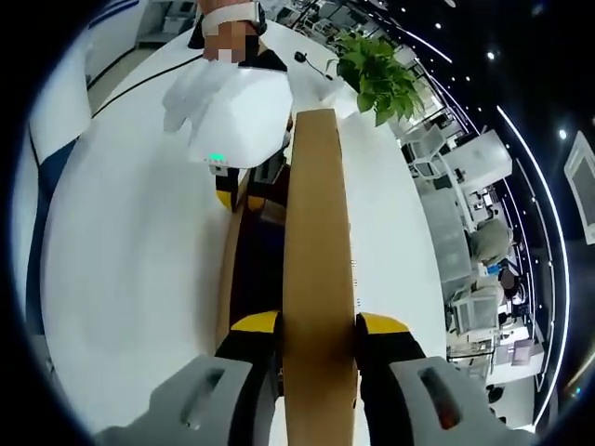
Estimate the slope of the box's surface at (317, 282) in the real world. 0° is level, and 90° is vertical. 43°
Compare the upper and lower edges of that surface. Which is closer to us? Lower
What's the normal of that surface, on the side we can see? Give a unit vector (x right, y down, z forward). [-0.18, -0.44, -0.88]
